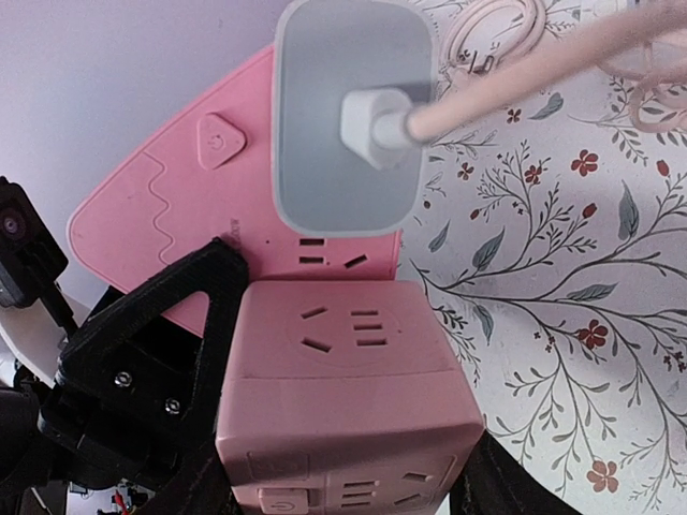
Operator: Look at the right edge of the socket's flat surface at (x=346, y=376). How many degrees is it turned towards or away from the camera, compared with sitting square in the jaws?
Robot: 6 deg away
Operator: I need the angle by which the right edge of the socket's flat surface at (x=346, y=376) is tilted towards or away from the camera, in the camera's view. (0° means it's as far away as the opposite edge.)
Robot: 6 deg away
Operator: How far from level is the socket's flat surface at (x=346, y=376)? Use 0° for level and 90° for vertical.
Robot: 67 deg
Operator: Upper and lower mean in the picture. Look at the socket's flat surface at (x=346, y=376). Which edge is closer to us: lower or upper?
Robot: lower
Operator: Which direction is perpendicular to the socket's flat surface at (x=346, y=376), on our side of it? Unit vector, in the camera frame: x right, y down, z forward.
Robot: x=0.07, y=-0.88, z=-0.48
